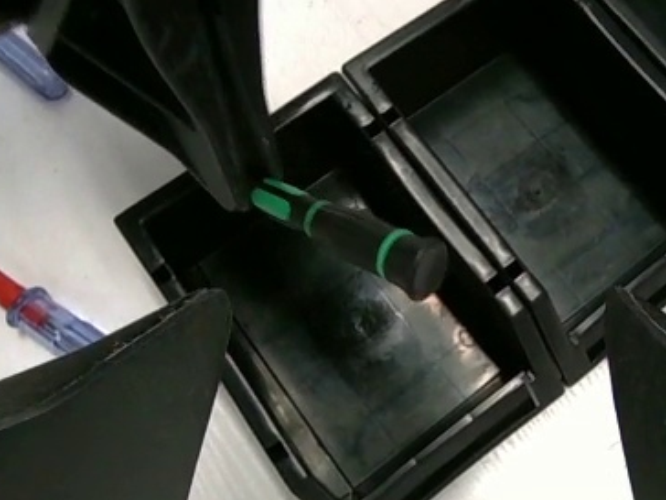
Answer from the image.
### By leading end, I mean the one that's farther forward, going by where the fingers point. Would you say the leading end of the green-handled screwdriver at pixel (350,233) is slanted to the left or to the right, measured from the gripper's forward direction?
left

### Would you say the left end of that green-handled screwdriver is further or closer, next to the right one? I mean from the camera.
further

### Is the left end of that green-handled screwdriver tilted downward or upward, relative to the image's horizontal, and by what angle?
up by 25°

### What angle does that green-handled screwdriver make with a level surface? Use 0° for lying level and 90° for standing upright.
29°

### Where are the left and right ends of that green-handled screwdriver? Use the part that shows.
(254,188) and (444,278)

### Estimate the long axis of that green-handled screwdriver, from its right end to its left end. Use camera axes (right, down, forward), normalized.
x=-0.66, y=-0.33, z=0.68

